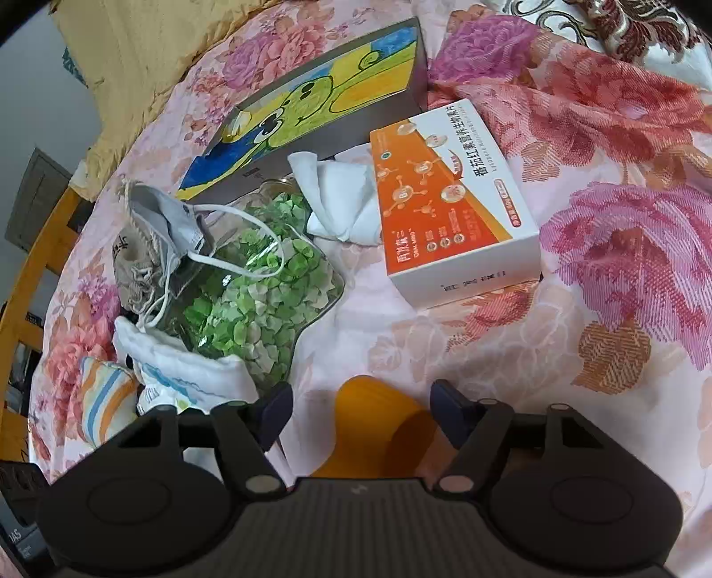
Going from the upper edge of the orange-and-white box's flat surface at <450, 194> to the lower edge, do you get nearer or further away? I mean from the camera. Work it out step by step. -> Normal (right, down, forward): (-0.46, -0.43, -0.78)
Result: nearer
